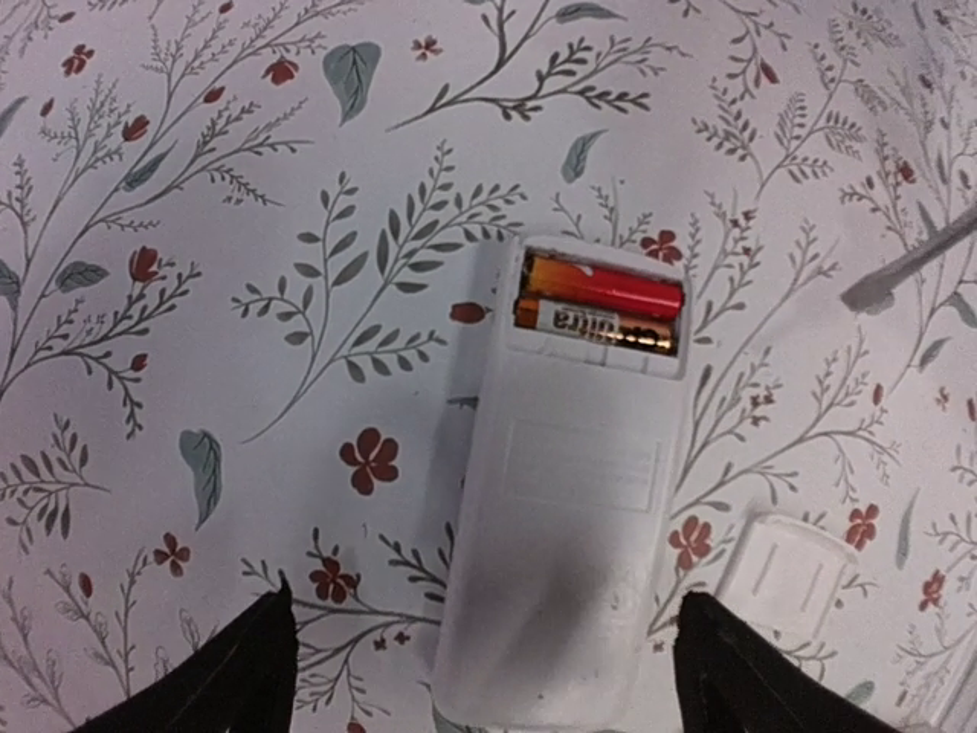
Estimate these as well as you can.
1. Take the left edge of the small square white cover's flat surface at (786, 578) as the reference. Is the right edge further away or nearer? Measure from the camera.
further away
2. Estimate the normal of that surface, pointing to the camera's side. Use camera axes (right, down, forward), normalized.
(0.10, -0.11, -0.99)
